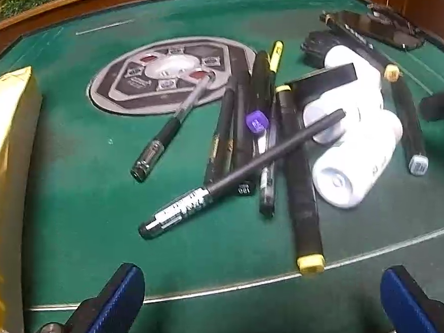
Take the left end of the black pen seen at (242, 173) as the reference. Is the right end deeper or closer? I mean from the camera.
Deeper
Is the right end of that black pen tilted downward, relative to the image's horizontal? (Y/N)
N
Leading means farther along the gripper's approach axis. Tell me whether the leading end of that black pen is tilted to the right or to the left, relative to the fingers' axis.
Right
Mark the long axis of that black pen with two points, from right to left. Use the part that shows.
(344, 112) and (140, 236)
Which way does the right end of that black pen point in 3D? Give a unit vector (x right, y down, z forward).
[0.85, -0.50, 0.19]
